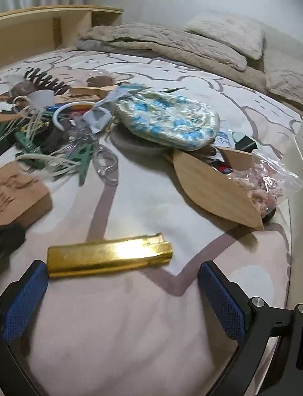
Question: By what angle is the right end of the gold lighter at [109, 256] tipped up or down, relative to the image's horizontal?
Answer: up by 8 degrees

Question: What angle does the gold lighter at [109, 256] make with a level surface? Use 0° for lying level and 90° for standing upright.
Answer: 1 degree

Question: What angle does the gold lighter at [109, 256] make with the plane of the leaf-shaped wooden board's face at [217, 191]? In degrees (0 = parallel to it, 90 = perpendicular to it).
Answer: 47 degrees

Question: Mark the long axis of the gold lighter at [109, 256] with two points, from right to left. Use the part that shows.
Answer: [171, 246] and [47, 264]

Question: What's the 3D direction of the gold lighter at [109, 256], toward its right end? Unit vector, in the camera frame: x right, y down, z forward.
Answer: (0.95, -0.12, 0.27)

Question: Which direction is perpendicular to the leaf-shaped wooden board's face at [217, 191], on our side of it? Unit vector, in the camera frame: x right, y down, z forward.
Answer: (-0.53, -0.08, -0.84)

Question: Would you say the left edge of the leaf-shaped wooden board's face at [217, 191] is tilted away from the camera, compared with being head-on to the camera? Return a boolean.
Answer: true

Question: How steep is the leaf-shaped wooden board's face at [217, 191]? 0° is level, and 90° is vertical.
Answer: 52 degrees

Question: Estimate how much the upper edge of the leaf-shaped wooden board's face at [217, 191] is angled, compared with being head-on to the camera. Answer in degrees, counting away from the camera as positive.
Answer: 7

